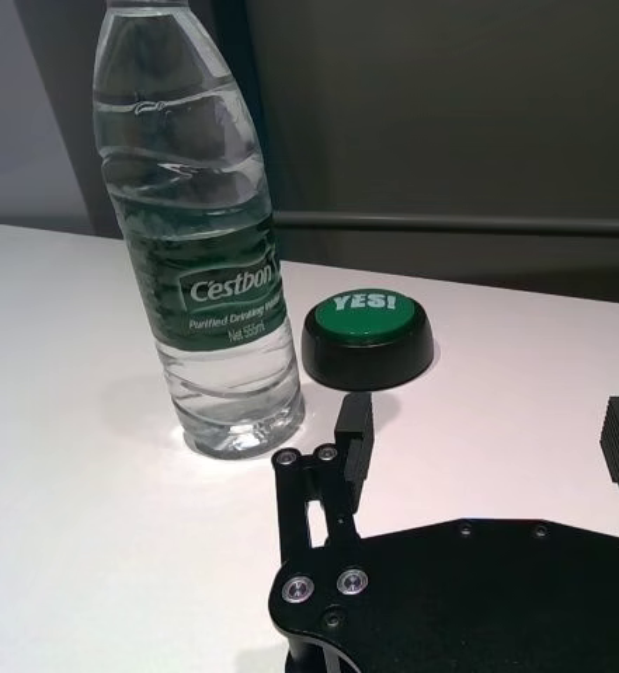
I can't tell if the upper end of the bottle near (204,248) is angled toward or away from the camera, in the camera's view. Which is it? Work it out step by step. Ends: upper (148,0); lower (251,456)
Axis, lower to upper (right, down, forward): x=-0.12, y=-0.87, z=-0.48
Result: toward
